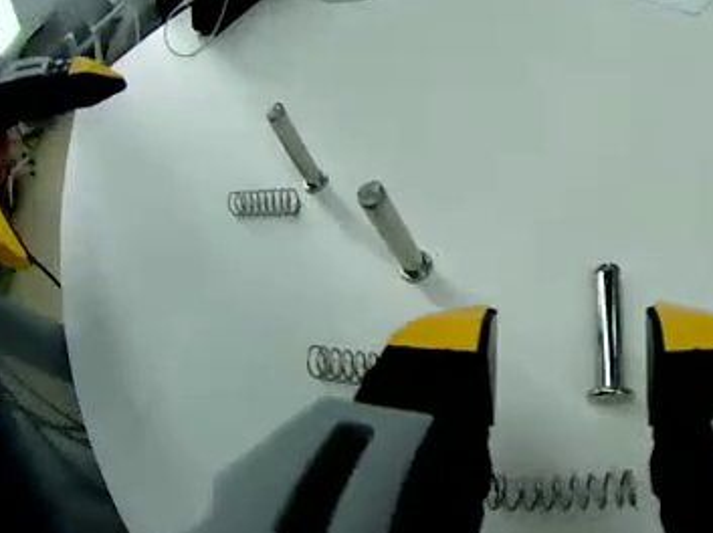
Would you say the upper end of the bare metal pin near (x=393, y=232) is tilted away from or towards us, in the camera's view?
Towards
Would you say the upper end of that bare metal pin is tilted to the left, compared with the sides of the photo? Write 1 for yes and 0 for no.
1
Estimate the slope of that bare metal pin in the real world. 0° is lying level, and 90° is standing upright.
90 deg
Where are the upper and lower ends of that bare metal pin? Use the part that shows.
(x=364, y=184) and (x=424, y=278)
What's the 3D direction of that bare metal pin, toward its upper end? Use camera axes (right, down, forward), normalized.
(-0.41, -0.48, -0.78)
